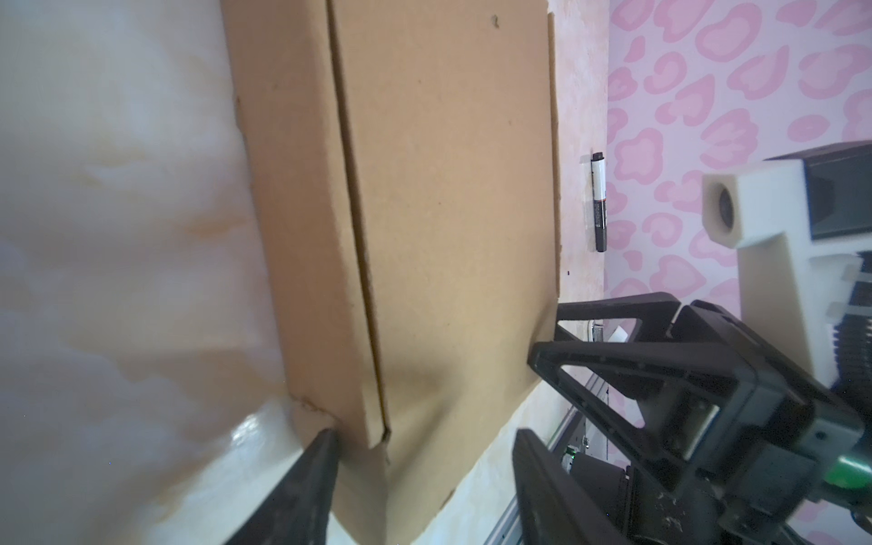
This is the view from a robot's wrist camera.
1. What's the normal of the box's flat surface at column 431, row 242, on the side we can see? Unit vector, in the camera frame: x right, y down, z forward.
(0.77, 0.06, -0.64)
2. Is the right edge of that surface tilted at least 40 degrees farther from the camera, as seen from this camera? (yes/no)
Yes
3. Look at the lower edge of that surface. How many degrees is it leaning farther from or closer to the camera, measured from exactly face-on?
0 degrees
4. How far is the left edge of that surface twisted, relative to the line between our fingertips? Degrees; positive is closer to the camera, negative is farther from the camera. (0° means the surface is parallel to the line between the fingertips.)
47
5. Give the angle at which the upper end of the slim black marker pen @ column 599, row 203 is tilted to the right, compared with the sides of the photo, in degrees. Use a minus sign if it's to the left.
-2
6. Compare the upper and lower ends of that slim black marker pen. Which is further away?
Lower
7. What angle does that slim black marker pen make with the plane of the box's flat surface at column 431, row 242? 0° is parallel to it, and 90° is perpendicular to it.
0 degrees
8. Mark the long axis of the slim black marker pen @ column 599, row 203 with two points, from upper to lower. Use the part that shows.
column 597, row 152 and column 601, row 252
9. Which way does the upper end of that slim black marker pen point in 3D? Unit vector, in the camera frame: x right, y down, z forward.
(-0.24, -0.89, -0.38)
